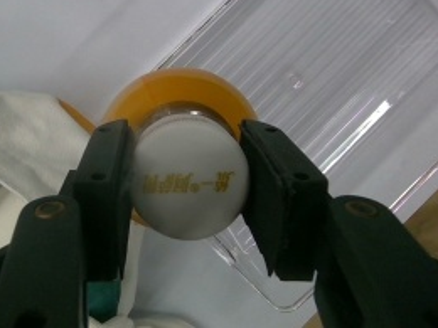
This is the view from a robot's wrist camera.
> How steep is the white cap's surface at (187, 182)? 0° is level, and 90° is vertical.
5 degrees
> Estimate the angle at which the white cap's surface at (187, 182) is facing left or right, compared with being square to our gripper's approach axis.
0 degrees
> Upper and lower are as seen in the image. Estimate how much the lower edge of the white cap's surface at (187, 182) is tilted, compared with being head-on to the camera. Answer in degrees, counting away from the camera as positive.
15
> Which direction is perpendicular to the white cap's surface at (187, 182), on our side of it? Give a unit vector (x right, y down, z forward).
x=0.18, y=0.21, z=-0.96
